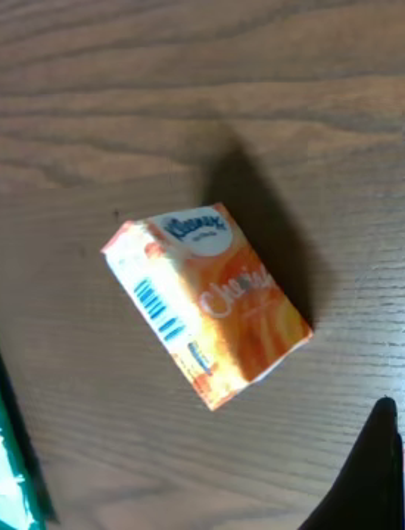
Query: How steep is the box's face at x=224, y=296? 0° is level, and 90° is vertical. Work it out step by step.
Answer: Normal (right, down, forward): (0.54, -0.47, -0.70)
Up: (-0.68, 0.24, -0.69)
Result: 90 degrees.
